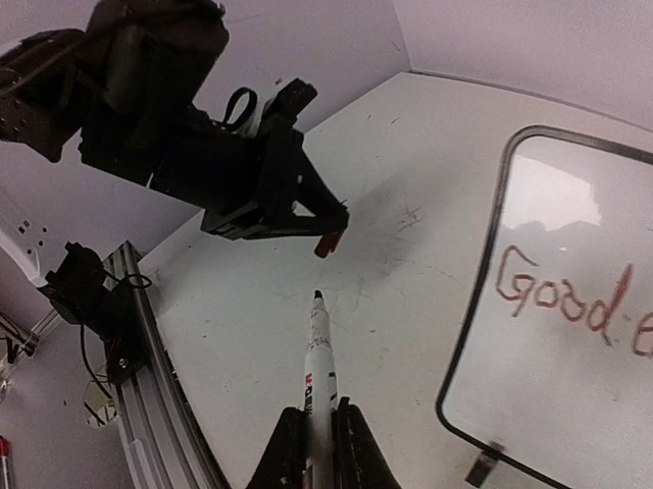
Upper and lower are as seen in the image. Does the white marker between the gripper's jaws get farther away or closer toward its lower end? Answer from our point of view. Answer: Closer.
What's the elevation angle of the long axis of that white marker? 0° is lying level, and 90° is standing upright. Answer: 23°.
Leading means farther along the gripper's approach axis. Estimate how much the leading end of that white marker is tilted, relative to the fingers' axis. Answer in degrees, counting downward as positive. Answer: 4
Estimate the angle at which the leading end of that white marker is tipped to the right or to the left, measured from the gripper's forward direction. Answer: 0°.
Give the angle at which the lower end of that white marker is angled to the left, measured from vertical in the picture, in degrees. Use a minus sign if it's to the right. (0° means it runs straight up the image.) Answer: 0
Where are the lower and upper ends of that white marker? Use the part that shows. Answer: column 321, row 488 and column 320, row 291
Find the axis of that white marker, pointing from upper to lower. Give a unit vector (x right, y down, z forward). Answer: (0.02, 0.37, -0.93)
